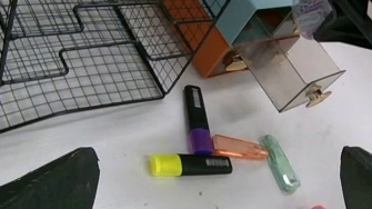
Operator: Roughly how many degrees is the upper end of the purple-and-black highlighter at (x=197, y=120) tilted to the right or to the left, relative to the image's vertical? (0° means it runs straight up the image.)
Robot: left by 9°
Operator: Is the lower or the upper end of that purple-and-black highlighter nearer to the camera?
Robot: lower
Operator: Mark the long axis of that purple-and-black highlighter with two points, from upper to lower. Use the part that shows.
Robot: (x=191, y=85) and (x=203, y=156)
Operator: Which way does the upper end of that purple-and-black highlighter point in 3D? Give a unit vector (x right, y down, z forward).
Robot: x=-0.12, y=-0.80, z=0.59
